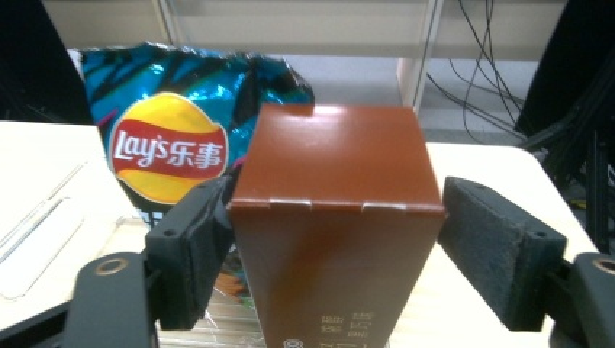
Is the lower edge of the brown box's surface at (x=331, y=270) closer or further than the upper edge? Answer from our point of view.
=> further
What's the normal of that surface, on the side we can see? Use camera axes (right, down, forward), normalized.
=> (-0.04, 0.66, -0.75)
